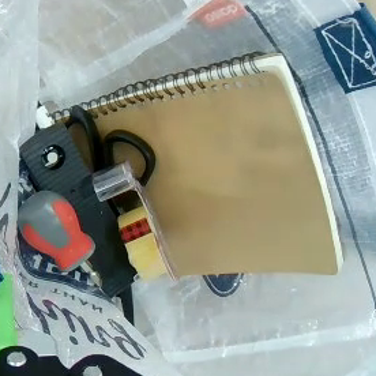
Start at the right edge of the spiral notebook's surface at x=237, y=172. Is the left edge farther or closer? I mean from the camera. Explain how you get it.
Normal (right, down, forward): [-0.45, 0.55, -0.71]
Result: farther
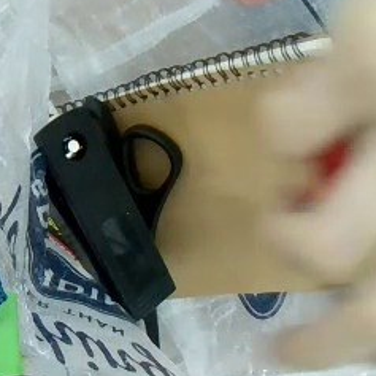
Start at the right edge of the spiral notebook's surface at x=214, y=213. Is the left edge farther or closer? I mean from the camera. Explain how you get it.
Normal (right, down, forward): [-0.35, 0.48, -0.80]
Result: farther
